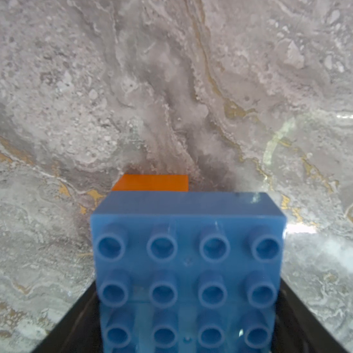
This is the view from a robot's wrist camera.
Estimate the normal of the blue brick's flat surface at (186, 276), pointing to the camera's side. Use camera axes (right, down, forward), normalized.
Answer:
x=-0.04, y=0.28, z=-0.96
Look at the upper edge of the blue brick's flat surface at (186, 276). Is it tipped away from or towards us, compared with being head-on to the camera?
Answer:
Towards
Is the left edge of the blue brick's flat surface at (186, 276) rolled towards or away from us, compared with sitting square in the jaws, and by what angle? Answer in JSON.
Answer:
{"direction": "towards", "degrees": 1}
